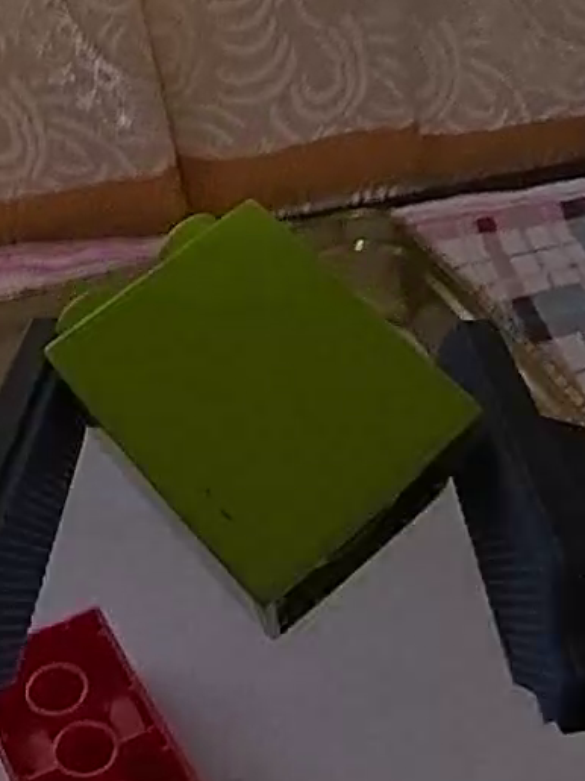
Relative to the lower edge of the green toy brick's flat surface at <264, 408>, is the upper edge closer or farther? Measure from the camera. farther
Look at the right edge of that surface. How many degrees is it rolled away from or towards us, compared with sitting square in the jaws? towards us by 3°
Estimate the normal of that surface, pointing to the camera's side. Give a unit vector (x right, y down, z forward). x=-0.02, y=-0.38, z=-0.92
